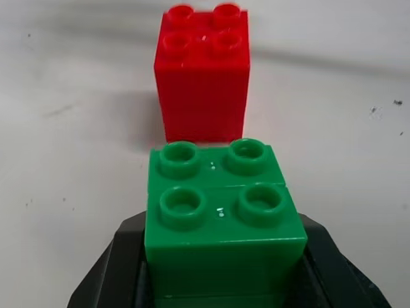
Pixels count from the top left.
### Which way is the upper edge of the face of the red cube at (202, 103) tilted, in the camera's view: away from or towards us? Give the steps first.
Normal (right, down, forward): (0.00, 0.75, -0.66)
Result: Towards

